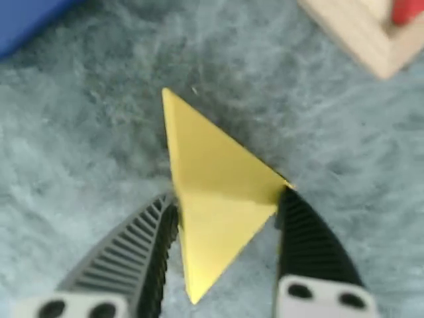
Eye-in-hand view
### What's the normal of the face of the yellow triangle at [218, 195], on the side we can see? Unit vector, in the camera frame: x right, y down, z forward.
x=0.10, y=0.37, z=-0.93

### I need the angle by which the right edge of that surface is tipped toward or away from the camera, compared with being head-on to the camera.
8° away

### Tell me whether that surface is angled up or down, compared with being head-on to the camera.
Down

